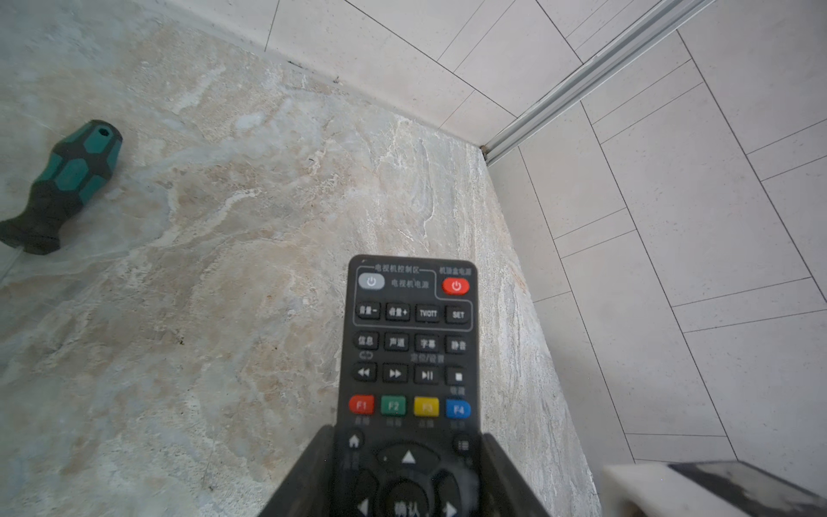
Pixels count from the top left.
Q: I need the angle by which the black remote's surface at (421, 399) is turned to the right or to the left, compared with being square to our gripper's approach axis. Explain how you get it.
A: Normal (right, down, forward): (0.10, -0.32, -0.94)
Fingers: (-0.05, -0.40, 0.91)
Result: 4° right
